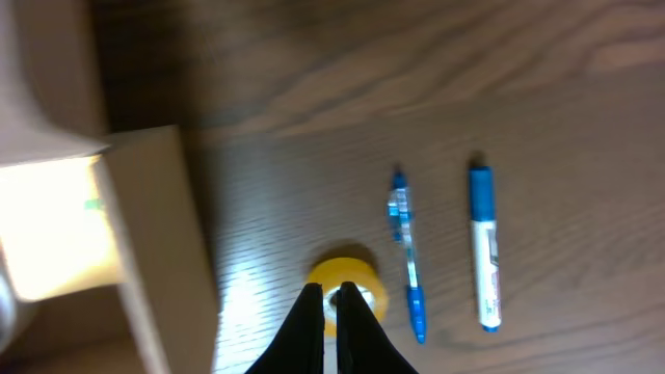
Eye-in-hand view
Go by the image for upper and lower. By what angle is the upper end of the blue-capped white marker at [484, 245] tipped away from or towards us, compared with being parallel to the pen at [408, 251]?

1° away.

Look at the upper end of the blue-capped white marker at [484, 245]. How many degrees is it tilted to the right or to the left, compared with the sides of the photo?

5° left.

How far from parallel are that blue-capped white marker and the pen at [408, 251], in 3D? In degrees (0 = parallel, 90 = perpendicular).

1°.

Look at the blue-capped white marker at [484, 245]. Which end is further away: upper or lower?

Lower.

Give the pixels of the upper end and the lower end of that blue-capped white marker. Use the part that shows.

[478, 166] and [491, 332]

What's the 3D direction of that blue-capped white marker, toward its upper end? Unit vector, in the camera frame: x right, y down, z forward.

(-0.21, -0.93, -0.29)

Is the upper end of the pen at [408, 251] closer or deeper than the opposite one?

Closer.

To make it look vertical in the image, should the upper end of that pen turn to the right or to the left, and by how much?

Turn it 10° right.

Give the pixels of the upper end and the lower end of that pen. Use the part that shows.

[393, 169] and [424, 343]

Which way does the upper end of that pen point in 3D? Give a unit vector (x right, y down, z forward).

(-0.22, -0.93, -0.30)

